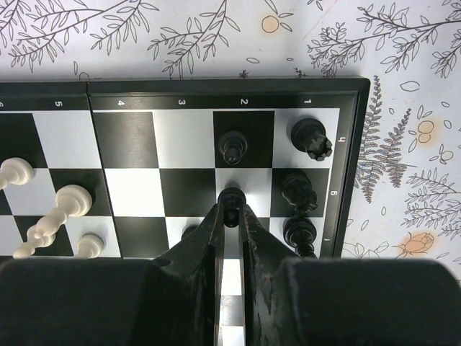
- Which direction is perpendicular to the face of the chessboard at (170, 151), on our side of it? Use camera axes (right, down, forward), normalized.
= [-0.04, 0.39, -0.92]
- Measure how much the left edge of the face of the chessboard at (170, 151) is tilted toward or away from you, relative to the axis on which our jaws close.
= away by 2 degrees
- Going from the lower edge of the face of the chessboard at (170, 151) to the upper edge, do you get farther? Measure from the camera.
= nope
